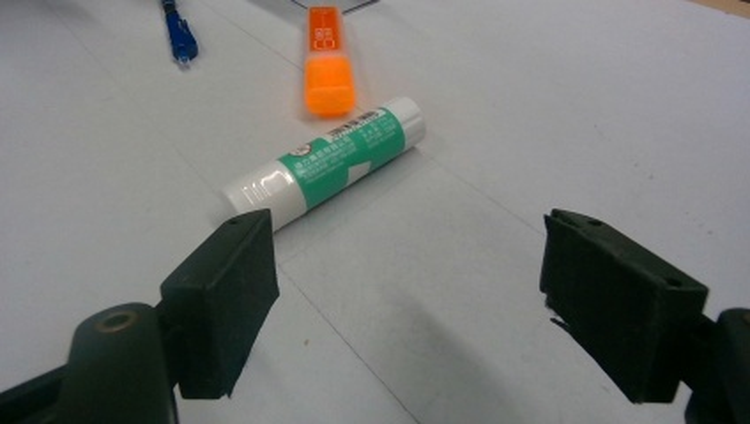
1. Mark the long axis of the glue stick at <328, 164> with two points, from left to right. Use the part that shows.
<234, 217> and <421, 112>
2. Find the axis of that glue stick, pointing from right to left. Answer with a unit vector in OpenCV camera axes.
(-0.78, 0.51, -0.37)
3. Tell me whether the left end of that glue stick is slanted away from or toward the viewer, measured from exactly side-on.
toward
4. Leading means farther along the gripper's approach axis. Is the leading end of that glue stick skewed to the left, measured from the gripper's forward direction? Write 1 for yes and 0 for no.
0
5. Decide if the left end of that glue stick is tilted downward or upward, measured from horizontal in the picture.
down
